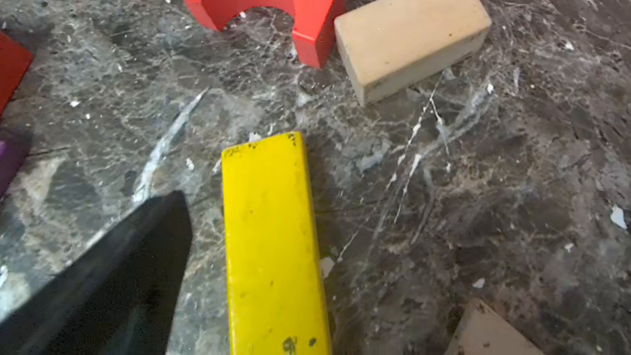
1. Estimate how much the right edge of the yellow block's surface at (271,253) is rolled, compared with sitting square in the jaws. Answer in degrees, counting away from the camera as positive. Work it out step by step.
Normal (right, down, forward): (-0.09, -0.14, -0.99)
Line between the fingertips: (0.98, 0.05, -0.18)
Result: 4
